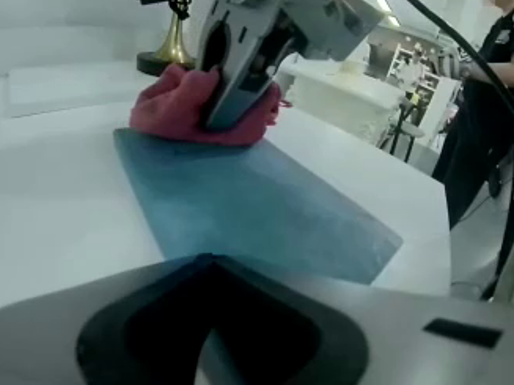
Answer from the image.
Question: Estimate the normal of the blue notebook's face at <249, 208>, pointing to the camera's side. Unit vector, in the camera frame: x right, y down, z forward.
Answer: (0.29, -0.72, -0.63)

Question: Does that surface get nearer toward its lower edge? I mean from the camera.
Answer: yes

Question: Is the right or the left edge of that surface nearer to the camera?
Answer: left

